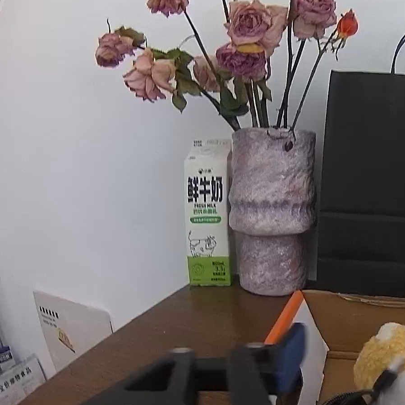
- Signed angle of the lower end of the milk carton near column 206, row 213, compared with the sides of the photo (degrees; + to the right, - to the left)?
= 1
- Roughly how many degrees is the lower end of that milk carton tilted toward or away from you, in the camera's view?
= 6 deg away from me
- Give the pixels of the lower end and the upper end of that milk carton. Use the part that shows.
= column 210, row 286 and column 208, row 139
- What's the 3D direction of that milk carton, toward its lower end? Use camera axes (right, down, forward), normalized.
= (0.02, 1.00, 0.07)
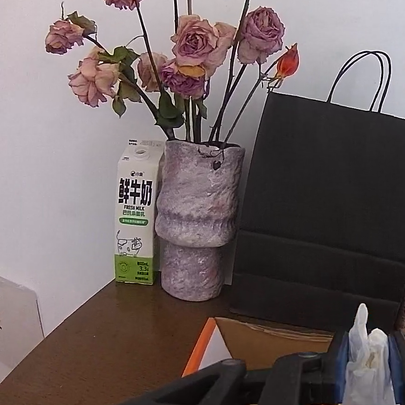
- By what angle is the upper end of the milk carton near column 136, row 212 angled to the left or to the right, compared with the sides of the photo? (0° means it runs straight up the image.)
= 1 deg to the right
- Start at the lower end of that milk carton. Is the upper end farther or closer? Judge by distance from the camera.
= closer
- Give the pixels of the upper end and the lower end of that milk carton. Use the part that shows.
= column 141, row 139 and column 138, row 285
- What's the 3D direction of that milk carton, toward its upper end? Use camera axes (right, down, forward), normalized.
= (0.06, -0.98, -0.17)
